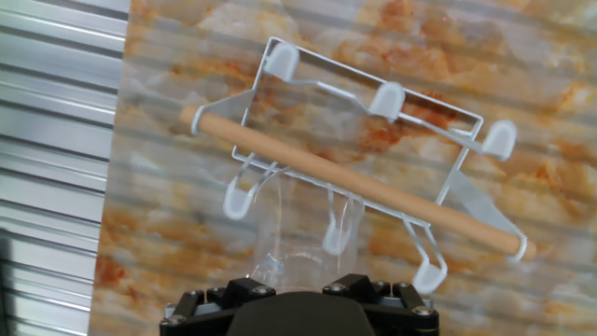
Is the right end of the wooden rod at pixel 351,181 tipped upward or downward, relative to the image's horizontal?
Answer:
down
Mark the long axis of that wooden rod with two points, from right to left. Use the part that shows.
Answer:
519,247 and 198,121
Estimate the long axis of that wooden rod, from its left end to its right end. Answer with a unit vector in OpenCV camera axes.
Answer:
(0.93, 0.37, 0.00)
